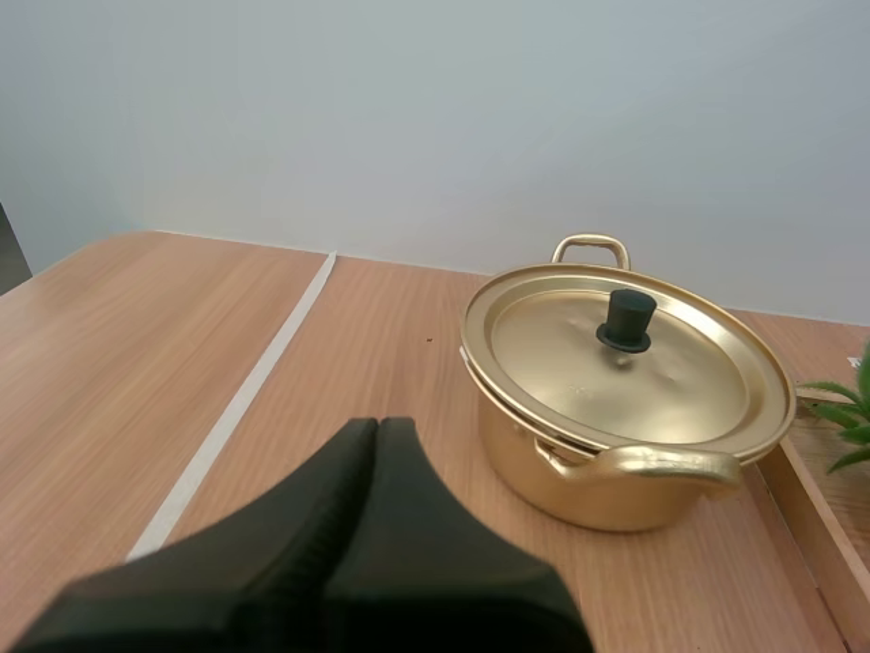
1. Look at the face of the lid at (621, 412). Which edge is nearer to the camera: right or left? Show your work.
Normal (right, down, forward): x=0.08, y=-0.82, z=-0.56
Result: left
